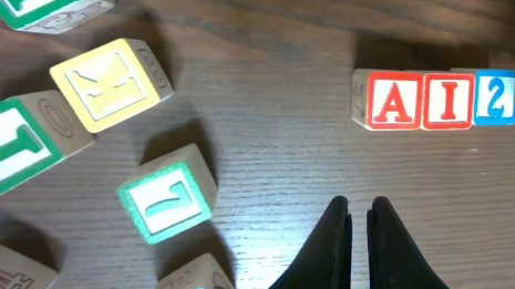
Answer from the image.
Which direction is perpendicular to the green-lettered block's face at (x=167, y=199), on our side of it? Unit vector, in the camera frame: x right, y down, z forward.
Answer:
[-0.01, 0.25, -0.97]
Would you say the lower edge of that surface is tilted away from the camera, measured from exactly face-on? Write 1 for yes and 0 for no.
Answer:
1
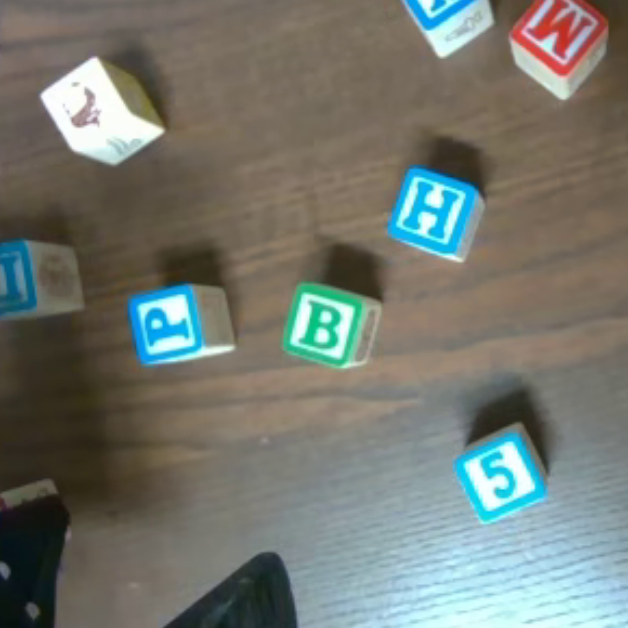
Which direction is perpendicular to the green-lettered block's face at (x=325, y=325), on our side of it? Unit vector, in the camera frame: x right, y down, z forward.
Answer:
[-0.34, -0.01, -0.94]
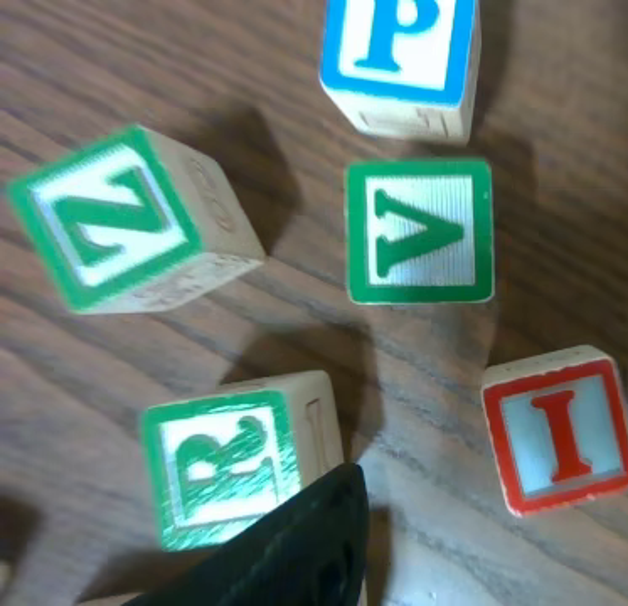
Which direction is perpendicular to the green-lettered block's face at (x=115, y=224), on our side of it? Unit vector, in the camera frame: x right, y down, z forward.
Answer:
[-0.31, 0.02, -0.95]
